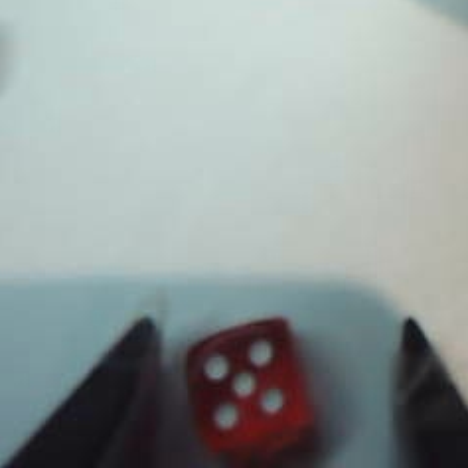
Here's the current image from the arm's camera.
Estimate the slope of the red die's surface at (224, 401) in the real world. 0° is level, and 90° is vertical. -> 7°
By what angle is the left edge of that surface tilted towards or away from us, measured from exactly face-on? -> away by 4°
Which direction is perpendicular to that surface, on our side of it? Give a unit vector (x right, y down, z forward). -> [-0.07, -0.08, -0.99]
